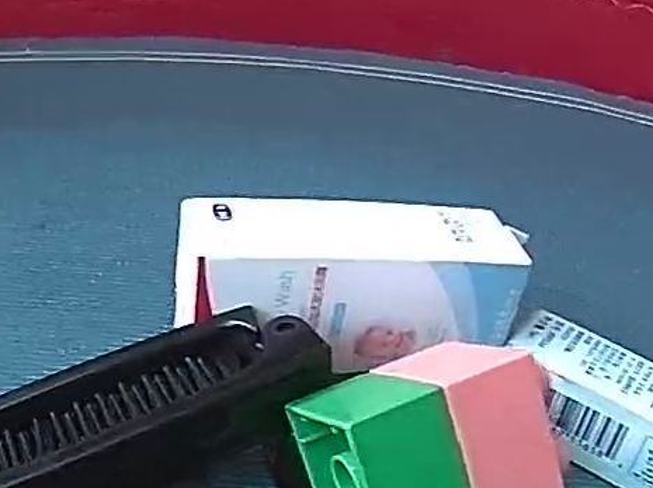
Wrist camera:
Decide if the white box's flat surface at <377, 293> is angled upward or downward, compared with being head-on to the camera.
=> Downward.
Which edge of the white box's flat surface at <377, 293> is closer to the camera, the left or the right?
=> The left edge.
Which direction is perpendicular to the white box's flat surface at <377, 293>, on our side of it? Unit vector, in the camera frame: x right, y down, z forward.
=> (0.22, 0.41, -0.88)
